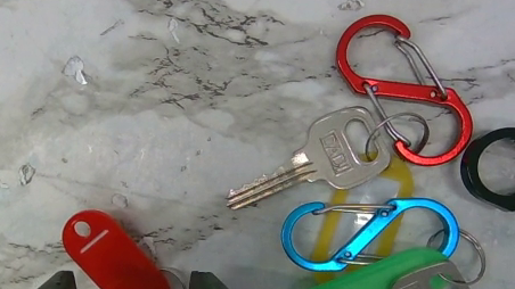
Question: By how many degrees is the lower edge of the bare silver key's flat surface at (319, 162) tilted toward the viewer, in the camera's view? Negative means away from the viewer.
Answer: 6

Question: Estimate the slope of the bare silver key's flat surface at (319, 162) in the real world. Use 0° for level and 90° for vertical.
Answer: 8 degrees

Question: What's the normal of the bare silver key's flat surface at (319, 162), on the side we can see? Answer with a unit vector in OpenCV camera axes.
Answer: x=-0.18, y=-0.14, z=-0.97

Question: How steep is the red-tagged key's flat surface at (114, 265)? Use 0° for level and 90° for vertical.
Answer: 14 degrees

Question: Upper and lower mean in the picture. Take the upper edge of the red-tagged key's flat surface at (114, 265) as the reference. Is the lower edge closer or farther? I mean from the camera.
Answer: farther

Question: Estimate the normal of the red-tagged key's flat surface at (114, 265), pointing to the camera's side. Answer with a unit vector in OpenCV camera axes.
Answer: x=0.12, y=0.11, z=-0.99

